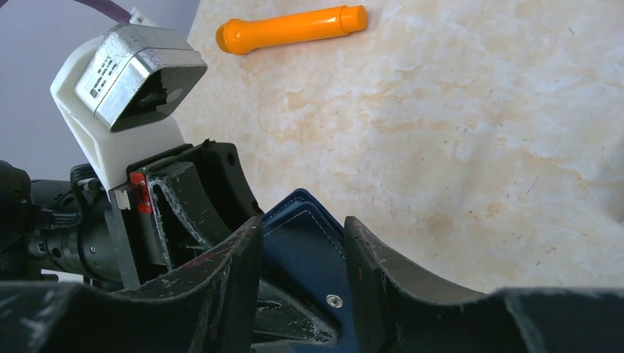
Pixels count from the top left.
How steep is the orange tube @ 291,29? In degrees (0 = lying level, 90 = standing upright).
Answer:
4°.
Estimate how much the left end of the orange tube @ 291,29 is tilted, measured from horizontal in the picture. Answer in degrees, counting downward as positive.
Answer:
9
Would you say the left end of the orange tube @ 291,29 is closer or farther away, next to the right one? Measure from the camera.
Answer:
Farther away.
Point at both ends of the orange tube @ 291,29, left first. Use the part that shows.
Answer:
216,41 and 367,18
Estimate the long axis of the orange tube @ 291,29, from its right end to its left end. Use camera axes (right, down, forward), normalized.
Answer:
(-0.83, -0.12, 0.54)
